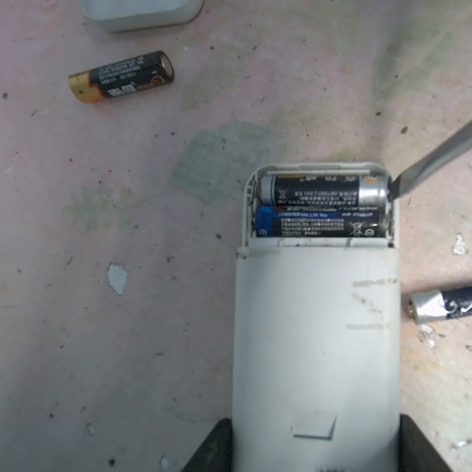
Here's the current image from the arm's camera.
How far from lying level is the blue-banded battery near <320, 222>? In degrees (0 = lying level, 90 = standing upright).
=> 6°.
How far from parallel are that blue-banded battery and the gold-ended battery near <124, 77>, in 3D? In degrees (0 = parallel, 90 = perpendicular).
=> 11°.
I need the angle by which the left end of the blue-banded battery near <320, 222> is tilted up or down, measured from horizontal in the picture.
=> 1° up.
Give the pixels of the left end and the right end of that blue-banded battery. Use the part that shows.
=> <254, 221> and <386, 224>
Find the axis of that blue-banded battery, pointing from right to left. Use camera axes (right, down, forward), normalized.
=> x=-0.95, y=-0.01, z=0.33
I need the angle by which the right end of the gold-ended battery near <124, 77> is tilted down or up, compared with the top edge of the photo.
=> 16° up.
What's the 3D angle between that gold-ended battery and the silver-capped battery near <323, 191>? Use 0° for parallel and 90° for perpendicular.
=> 11°.
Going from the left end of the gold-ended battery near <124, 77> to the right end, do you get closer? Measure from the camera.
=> Yes.
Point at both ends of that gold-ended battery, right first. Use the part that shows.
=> <171, 64> and <72, 93>
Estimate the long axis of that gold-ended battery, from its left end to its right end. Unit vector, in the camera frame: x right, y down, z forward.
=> x=0.91, y=-0.18, z=-0.38
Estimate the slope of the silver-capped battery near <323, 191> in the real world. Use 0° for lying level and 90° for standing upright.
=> 4°.
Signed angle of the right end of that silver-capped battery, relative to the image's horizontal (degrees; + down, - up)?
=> 1
